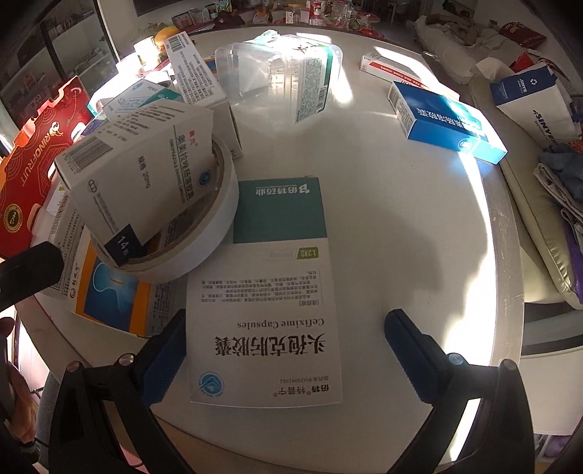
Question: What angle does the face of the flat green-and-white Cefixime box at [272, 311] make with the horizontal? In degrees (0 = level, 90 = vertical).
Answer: 1°

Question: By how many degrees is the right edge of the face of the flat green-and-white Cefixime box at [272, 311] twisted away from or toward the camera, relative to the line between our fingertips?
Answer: toward by 2°

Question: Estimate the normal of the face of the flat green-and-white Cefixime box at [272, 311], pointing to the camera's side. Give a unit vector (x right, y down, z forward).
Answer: [-0.03, -0.42, -0.91]

